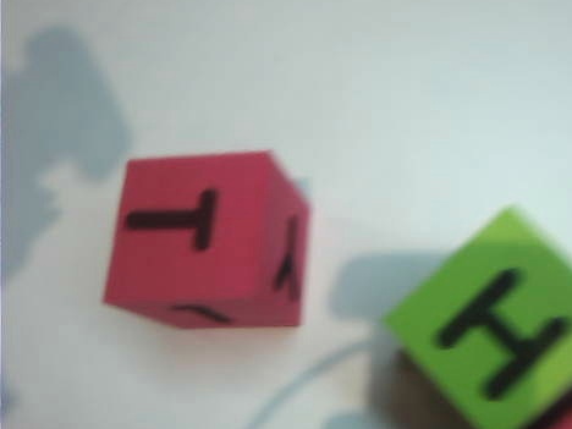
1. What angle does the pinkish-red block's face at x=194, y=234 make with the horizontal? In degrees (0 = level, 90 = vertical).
1 degree
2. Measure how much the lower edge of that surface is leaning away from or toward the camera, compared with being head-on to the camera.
19 degrees toward the camera
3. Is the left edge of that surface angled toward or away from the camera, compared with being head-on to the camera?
away from the camera
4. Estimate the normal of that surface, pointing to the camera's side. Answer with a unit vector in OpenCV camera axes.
(-0.31, -0.32, -0.89)
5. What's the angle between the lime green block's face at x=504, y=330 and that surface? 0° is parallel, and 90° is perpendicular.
1 degree
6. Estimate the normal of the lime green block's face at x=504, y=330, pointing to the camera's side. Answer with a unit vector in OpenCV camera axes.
(-0.32, -0.32, -0.89)
